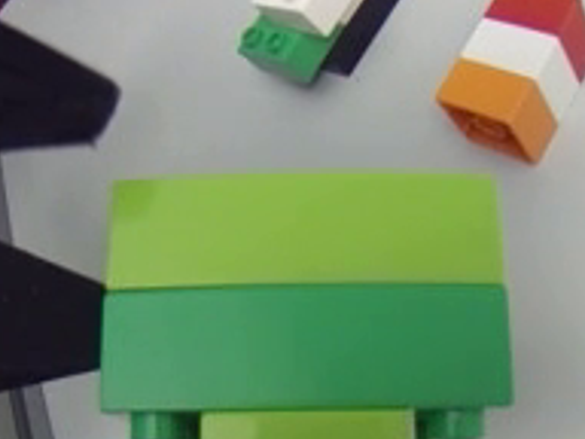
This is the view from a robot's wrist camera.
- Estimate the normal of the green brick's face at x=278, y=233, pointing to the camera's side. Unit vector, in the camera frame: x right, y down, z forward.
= (-0.05, -0.38, -0.92)
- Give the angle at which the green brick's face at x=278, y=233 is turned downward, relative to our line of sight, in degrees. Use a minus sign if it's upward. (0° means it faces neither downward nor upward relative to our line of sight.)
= -21
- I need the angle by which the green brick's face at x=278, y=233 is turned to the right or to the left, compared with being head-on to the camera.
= 4° to the left
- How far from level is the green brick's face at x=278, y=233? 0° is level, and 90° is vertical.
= 32°
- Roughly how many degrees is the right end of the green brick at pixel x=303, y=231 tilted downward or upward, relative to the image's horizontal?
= 2° upward
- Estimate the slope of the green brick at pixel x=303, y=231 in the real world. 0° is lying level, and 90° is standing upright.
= 32°
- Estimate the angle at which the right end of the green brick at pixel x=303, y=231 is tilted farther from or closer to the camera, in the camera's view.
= 1° closer to the camera
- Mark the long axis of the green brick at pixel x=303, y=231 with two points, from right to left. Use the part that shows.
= x=501, y=227 and x=105, y=244
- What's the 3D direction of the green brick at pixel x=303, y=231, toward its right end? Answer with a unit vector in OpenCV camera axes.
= (1.00, -0.04, -0.03)
